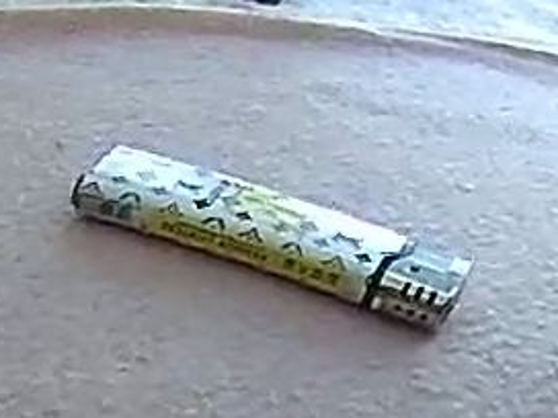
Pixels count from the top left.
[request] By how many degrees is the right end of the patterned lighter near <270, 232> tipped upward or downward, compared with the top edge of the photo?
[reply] 19° down
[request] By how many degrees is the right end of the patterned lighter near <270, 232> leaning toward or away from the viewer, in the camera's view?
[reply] 10° toward
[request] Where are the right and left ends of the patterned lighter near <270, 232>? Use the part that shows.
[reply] <457, 302> and <79, 174>
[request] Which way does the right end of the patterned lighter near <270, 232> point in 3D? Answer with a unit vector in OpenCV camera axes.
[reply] x=0.92, y=0.37, z=-0.17
